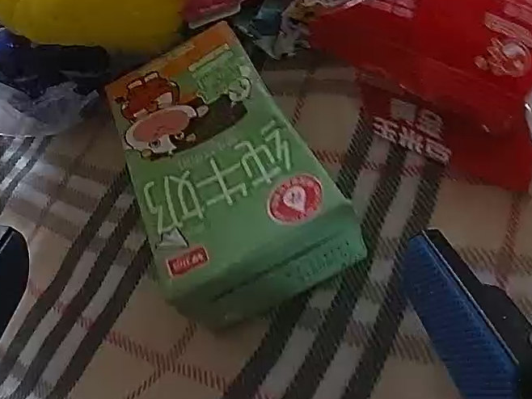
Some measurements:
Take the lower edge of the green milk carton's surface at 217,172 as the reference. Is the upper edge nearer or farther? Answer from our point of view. Farther.
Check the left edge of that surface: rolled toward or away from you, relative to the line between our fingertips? Away.
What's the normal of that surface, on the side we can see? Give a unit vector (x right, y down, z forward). x=-0.26, y=-0.49, z=-0.83
